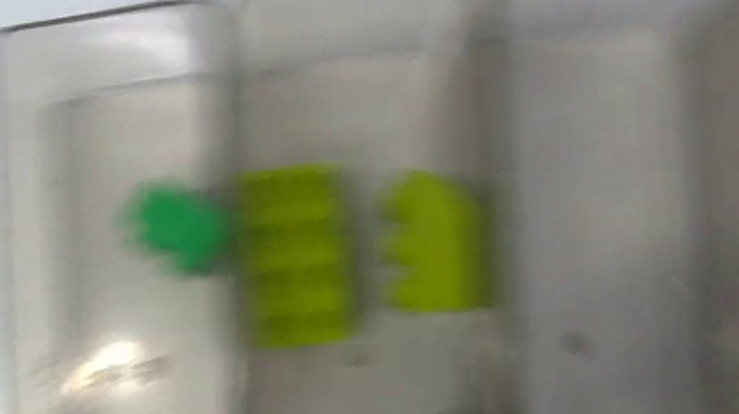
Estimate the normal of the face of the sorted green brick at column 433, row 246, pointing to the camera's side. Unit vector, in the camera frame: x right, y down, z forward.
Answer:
[0.10, -0.22, -0.97]
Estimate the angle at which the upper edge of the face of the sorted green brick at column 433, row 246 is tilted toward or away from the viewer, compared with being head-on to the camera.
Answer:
10 degrees away
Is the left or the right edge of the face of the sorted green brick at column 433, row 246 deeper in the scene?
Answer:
right
